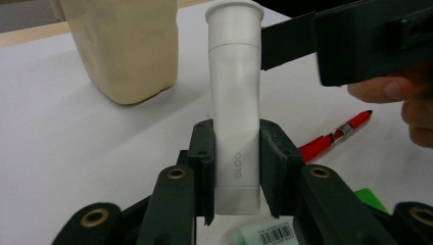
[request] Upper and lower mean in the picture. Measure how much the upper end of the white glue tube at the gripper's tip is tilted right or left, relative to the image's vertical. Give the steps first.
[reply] Ends: upper (233, 0); lower (237, 215)
Result: 1 degree left.
